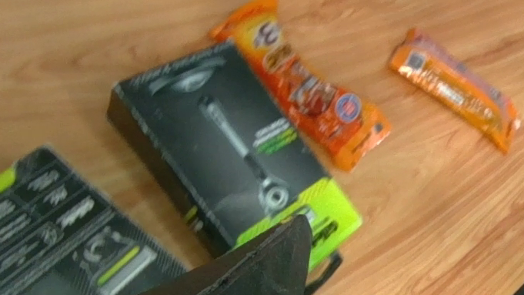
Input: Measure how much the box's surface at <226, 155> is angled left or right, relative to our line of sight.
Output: 15° right
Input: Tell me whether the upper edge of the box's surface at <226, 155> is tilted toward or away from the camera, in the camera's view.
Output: away
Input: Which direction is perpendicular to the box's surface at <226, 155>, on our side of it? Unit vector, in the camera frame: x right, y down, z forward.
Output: x=0.30, y=-0.33, z=-0.89
